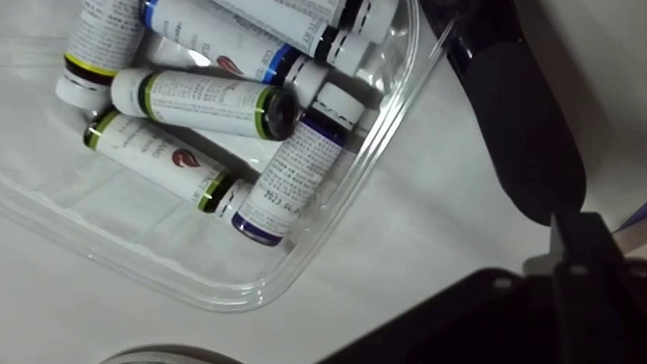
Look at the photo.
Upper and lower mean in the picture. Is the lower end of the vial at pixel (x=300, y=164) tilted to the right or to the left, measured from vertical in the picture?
to the left
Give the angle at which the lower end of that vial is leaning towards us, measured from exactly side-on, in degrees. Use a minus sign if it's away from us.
-2
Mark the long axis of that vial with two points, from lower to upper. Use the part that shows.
(x=252, y=239) and (x=347, y=93)
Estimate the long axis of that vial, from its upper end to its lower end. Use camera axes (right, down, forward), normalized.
[-0.53, 0.85, 0.04]
